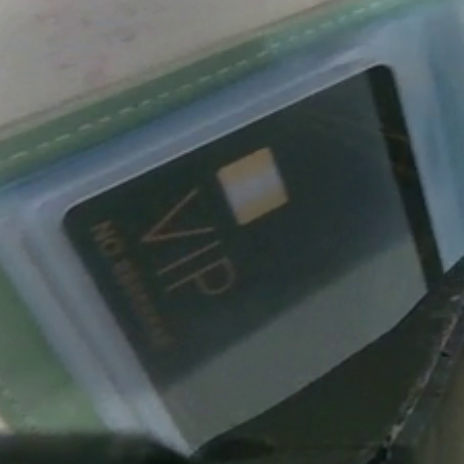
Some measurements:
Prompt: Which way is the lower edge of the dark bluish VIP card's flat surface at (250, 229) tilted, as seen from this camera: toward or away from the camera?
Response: away

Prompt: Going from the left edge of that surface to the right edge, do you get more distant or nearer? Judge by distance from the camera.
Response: more distant

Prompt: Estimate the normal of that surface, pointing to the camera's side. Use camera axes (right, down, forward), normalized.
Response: (0.32, 0.41, -0.86)

